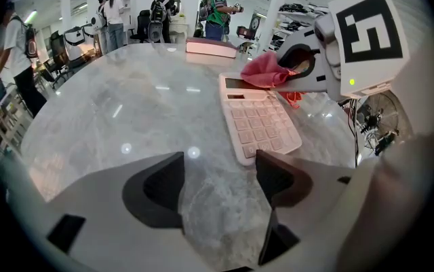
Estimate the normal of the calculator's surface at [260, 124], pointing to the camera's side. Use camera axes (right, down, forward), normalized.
[0.15, -0.39, -0.91]

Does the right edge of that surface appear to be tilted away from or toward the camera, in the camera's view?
away

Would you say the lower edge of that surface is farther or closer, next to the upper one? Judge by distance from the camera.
closer

